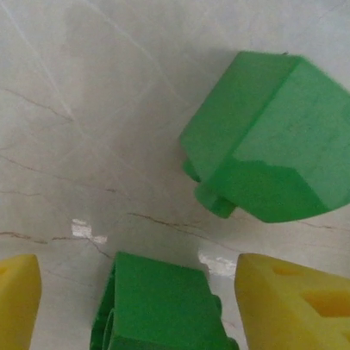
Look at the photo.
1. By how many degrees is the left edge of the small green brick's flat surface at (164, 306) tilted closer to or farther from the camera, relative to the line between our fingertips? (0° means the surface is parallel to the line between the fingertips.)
Closer by 16°
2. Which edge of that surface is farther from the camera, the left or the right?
Right
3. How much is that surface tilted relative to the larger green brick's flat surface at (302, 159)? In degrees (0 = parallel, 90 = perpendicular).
88°
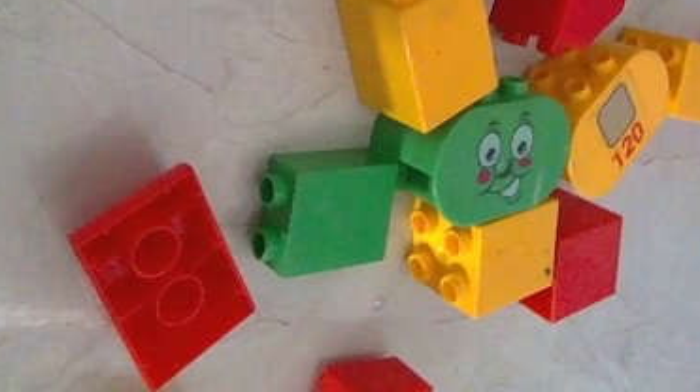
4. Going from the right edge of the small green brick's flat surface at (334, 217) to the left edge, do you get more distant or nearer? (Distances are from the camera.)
Nearer
